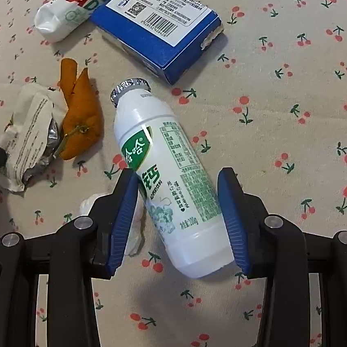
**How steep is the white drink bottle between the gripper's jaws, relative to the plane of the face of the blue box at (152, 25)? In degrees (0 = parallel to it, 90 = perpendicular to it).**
5 degrees.

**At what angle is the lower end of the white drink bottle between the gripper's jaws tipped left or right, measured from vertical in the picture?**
Right by 24 degrees.

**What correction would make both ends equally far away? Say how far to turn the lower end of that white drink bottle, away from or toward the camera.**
Turn it away from the camera by 19 degrees.

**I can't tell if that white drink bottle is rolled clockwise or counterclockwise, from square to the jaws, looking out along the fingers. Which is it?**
Counterclockwise.

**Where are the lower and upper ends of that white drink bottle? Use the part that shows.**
(213, 271) and (128, 79)

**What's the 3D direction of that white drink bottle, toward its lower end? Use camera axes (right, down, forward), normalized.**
[0.39, 0.88, -0.27]

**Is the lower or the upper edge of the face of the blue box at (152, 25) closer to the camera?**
Lower.

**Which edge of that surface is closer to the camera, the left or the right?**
Right.

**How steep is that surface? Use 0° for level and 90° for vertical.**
1 degree.

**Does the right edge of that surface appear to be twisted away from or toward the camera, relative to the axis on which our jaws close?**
Toward.

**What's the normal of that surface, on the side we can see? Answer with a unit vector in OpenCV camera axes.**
[-0.24, -0.09, -0.97]

